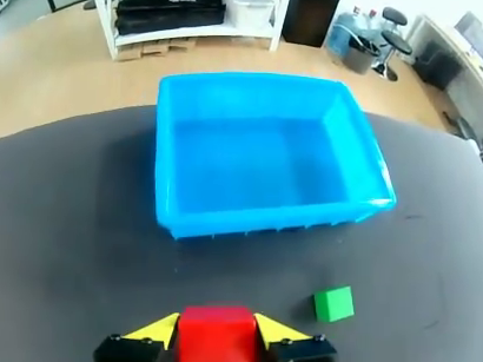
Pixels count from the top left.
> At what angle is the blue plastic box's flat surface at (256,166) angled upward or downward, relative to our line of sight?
Up by 29 degrees.
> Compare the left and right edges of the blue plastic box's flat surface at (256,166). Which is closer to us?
Left.
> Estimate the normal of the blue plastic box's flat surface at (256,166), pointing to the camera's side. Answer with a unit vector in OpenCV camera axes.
(0.15, -0.43, -0.89)
